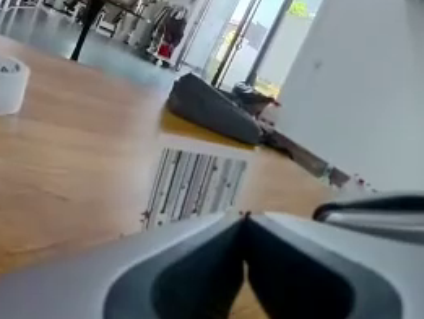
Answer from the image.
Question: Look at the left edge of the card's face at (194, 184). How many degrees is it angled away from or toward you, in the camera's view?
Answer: 34 degrees toward me

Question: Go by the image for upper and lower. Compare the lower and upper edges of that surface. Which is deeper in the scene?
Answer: the lower edge

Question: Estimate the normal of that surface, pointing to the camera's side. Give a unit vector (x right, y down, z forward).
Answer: x=0.57, y=0.31, z=-0.76

